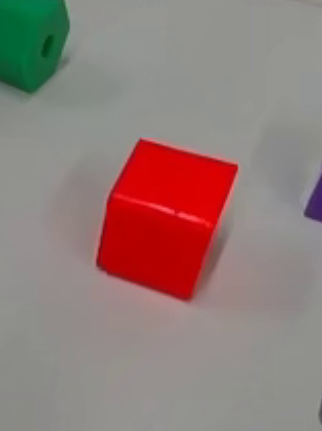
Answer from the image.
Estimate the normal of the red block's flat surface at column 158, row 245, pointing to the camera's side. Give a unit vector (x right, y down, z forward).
[-0.27, 0.56, -0.78]
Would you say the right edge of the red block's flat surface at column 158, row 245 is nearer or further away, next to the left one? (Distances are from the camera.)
Nearer
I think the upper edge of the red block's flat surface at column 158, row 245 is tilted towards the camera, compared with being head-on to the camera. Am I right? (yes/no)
Yes
